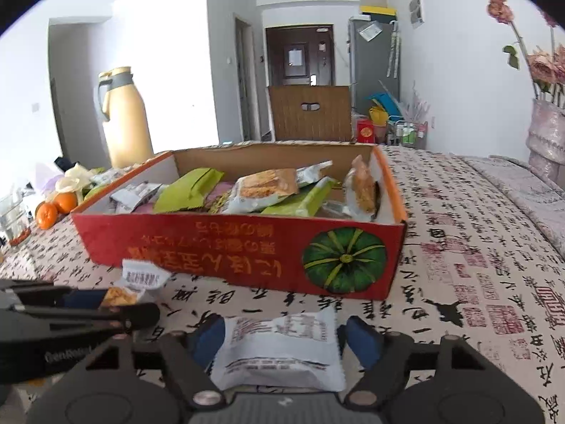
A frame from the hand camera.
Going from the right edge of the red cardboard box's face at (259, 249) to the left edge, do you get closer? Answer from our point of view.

no

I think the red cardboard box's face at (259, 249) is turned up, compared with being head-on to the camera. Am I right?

no

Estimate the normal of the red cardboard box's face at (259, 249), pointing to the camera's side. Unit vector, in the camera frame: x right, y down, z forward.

[-0.22, 0.48, -0.85]

